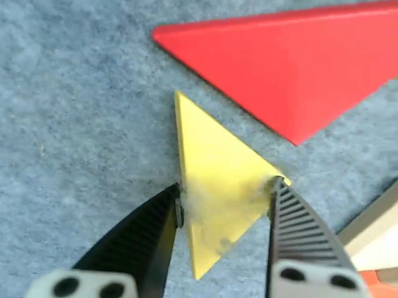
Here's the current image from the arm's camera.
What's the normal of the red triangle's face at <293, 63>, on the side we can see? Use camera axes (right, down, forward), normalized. (-0.13, 0.63, -0.77)
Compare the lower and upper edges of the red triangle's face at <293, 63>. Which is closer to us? upper
